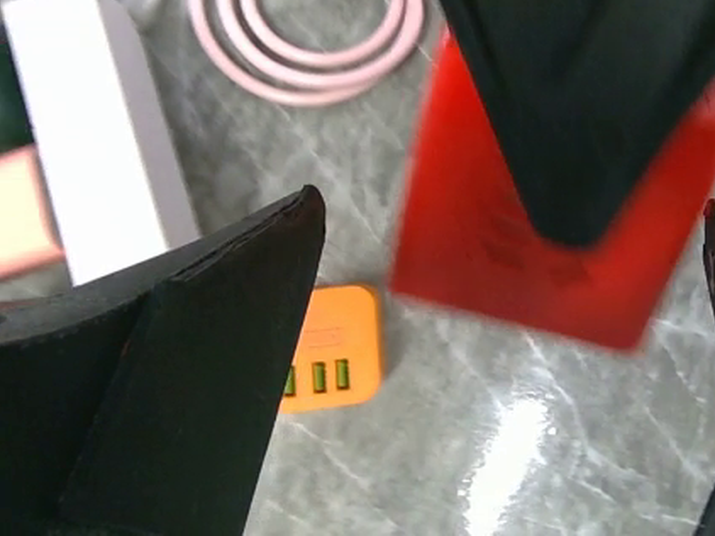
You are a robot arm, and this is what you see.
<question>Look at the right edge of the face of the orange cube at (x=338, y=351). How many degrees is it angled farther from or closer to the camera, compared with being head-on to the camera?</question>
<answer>7° closer</answer>
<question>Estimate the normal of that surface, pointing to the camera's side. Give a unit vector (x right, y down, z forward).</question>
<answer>x=-0.10, y=0.02, z=-0.99</answer>
